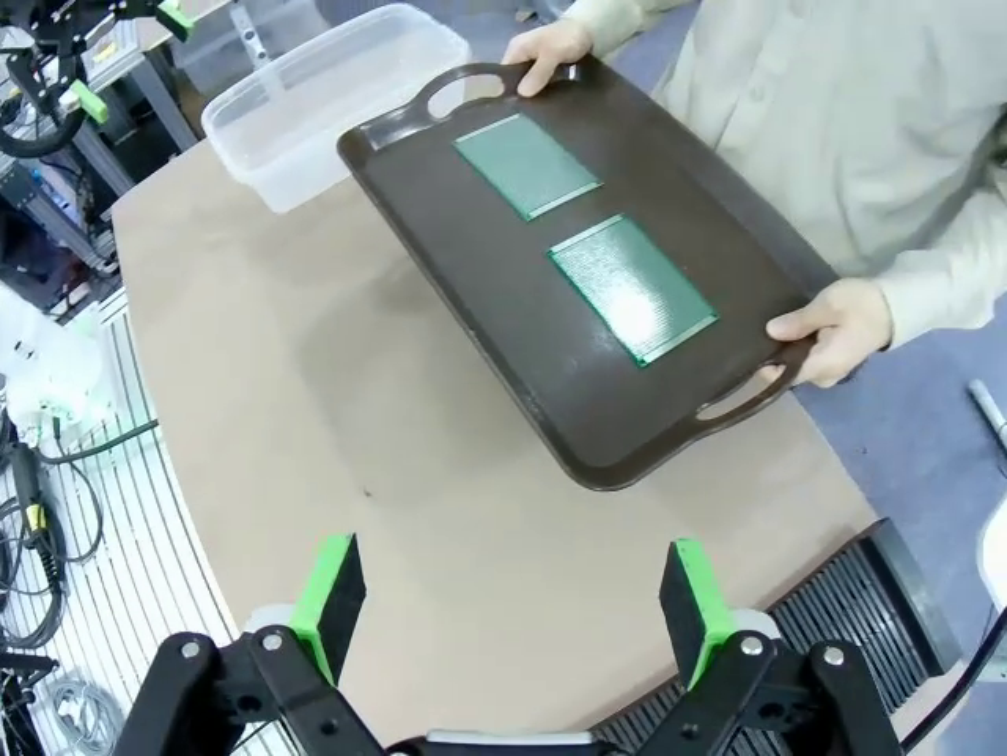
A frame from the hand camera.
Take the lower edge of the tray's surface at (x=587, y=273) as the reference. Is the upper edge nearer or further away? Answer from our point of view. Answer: Further away
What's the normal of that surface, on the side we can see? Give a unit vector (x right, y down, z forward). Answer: (-0.03, -0.39, -0.92)
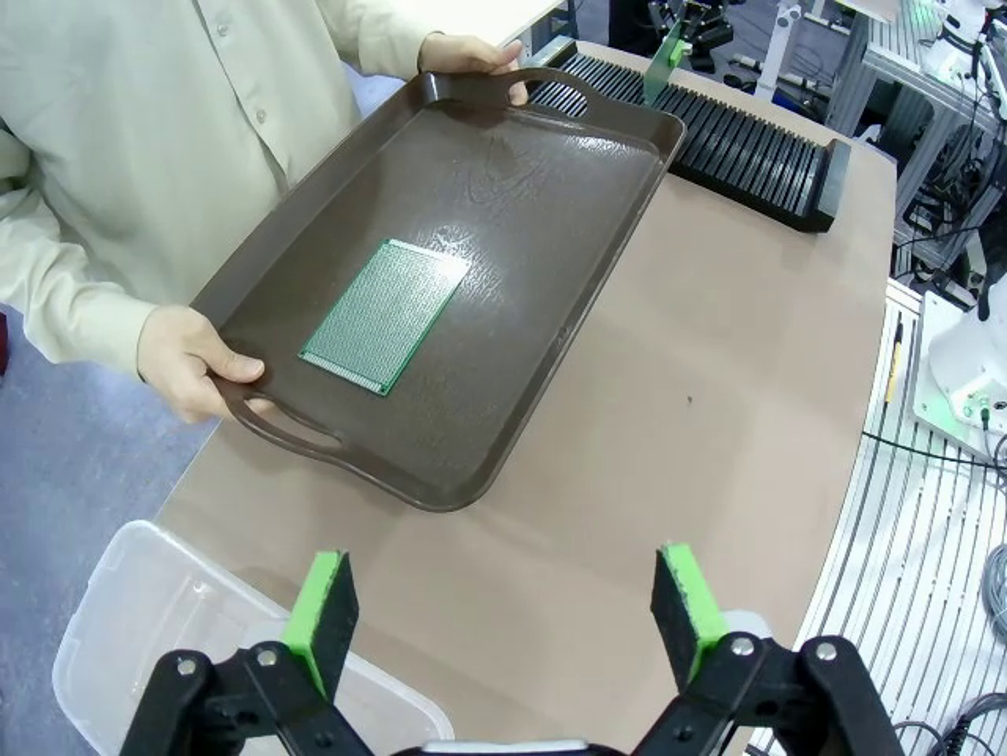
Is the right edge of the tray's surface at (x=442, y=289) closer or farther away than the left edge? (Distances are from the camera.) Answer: Closer
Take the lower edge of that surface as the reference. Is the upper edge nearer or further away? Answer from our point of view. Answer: Further away
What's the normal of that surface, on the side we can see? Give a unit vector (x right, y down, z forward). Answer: (-0.14, -0.45, -0.88)
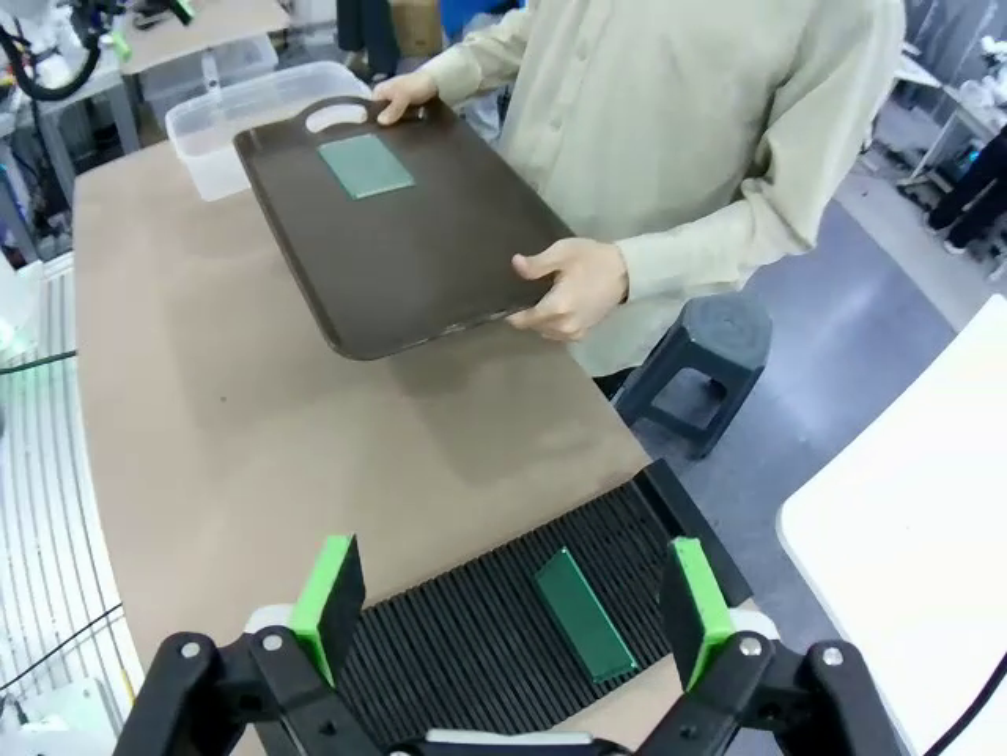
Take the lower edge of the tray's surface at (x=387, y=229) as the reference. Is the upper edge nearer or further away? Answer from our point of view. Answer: Further away
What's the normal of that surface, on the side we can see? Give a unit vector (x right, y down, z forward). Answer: (0.20, -0.57, -0.80)
